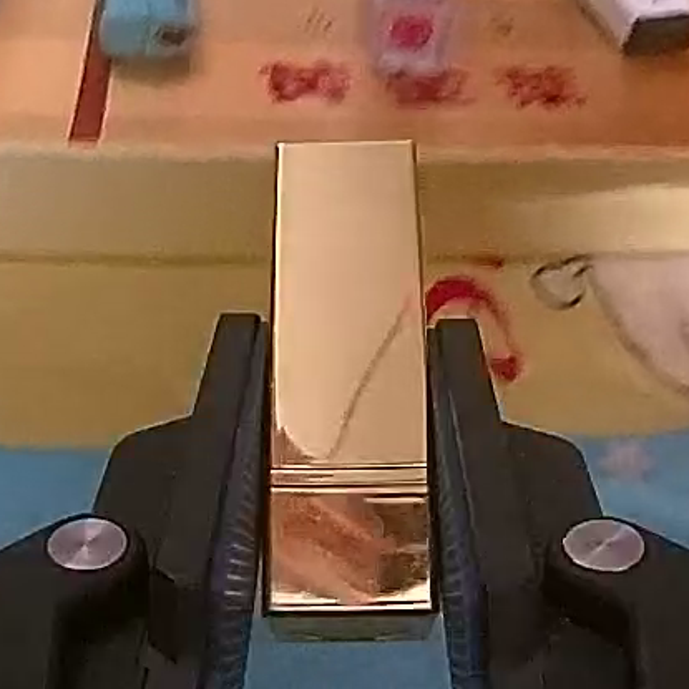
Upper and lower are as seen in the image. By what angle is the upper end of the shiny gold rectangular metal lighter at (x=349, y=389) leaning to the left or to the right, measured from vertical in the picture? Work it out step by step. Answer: Ends: upper (x=345, y=141); lower (x=353, y=635)
Result: To the left by 1 degree
